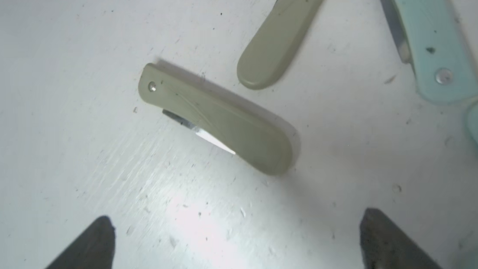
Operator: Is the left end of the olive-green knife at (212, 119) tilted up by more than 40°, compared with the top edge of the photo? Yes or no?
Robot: no
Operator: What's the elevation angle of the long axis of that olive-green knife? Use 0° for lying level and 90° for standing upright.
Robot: 1°
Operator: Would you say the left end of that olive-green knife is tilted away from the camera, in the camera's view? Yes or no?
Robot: yes
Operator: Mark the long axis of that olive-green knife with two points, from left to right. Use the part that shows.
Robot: (139, 78) and (291, 162)
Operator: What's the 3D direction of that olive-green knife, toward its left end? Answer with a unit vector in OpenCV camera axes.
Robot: (-0.87, -0.43, 0.24)
